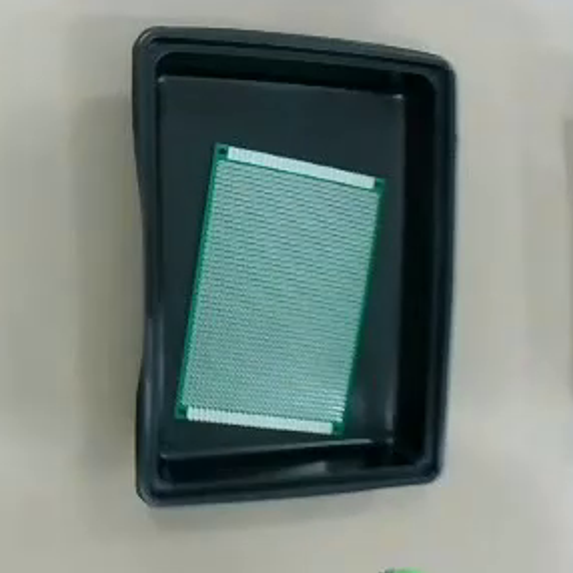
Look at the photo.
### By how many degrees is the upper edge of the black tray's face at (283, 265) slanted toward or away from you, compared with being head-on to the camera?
Toward me by 2 deg.

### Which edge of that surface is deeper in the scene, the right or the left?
The right edge.

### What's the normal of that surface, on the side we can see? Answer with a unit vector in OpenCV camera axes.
(0.33, 0.06, -0.94)

